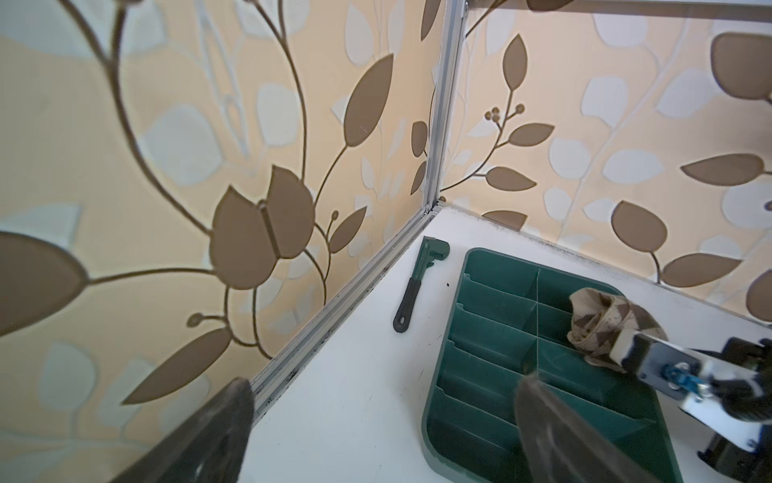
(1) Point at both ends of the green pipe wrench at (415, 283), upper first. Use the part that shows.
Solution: (435, 236) and (395, 331)
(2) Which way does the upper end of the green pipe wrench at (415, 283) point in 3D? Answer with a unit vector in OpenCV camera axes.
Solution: x=0.40, y=-0.61, z=0.69
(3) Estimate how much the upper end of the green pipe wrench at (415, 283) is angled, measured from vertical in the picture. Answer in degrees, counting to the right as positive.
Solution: 23
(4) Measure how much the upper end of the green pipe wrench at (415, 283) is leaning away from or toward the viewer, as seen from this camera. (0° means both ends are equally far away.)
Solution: 41° away from the viewer
